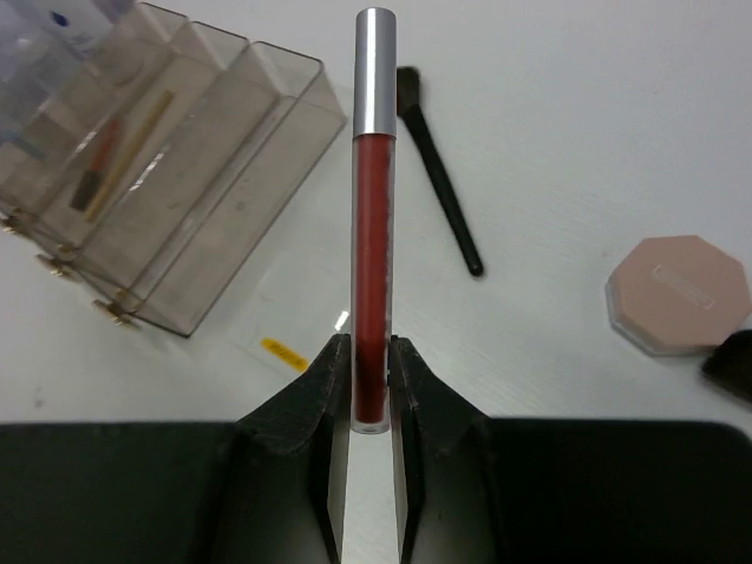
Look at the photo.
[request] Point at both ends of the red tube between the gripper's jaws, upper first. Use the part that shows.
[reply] (376, 8) and (367, 433)
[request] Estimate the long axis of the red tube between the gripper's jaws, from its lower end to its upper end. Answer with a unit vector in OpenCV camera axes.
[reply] (0.02, -1.00, 0.00)
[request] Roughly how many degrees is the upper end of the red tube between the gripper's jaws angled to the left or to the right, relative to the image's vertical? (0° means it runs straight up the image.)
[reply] right by 1 degree
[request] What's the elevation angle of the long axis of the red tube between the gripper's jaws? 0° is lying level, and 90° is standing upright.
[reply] 21 degrees
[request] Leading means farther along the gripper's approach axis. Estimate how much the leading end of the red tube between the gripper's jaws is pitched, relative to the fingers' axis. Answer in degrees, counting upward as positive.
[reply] 41
